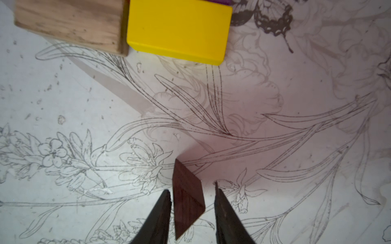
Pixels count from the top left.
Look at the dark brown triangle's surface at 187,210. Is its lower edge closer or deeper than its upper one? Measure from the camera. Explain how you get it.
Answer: Normal (right, down, forward): [0.13, 0.09, -0.99]
Result: deeper
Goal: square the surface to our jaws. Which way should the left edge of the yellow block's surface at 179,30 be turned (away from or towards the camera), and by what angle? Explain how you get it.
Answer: Normal (right, down, forward): [0.06, 0.18, -0.98]
Line between the fingertips: [1.00, 0.01, 0.02]
Result: turn it away from the camera by 2°
